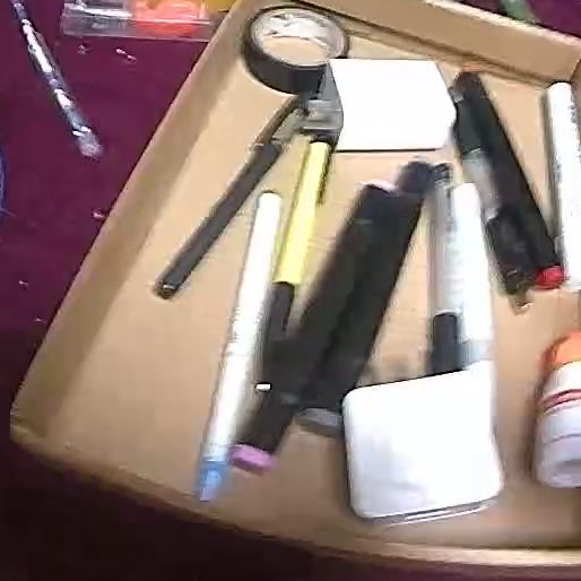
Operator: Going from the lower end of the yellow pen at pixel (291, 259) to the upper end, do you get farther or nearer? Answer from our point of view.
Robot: Farther
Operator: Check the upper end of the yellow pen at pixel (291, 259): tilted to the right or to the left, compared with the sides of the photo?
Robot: Right
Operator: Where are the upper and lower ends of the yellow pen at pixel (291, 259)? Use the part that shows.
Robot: (321, 136) and (261, 379)
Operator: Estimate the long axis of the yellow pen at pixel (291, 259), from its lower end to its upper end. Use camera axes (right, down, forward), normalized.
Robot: [0.19, -0.84, 0.51]
